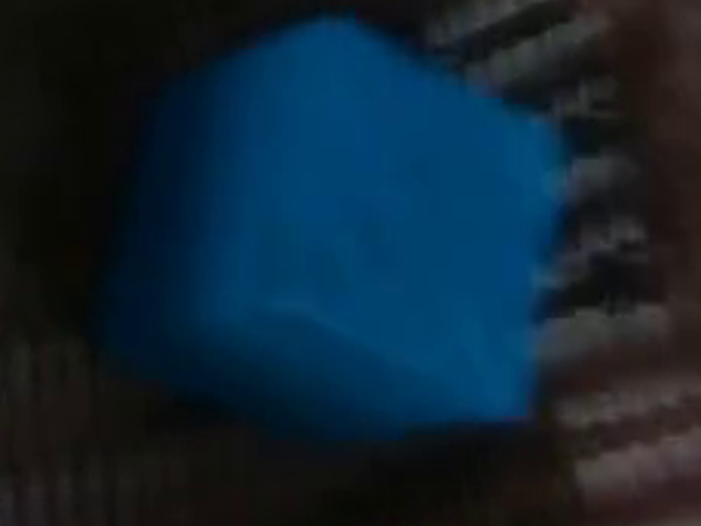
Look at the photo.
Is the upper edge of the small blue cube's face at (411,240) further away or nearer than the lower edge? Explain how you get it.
Normal (right, down, forward): [0.60, -0.11, -0.79]
Result: further away
